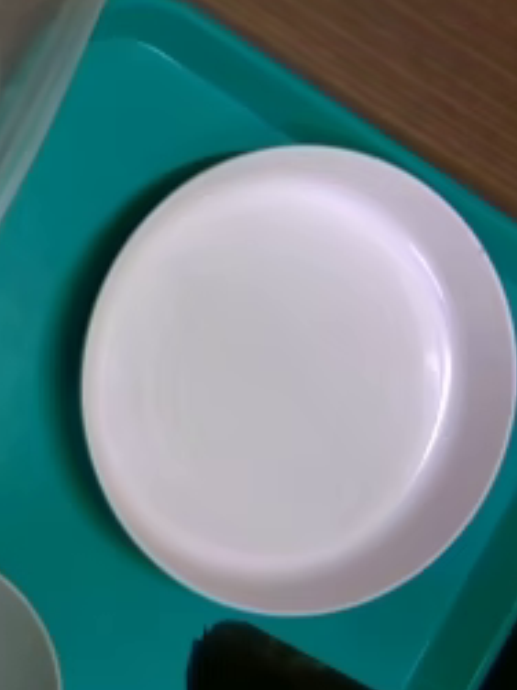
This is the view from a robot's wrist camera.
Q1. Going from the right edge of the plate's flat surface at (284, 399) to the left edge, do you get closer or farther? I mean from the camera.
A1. closer

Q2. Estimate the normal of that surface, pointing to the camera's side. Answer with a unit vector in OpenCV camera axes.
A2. x=0.58, y=0.04, z=-0.81

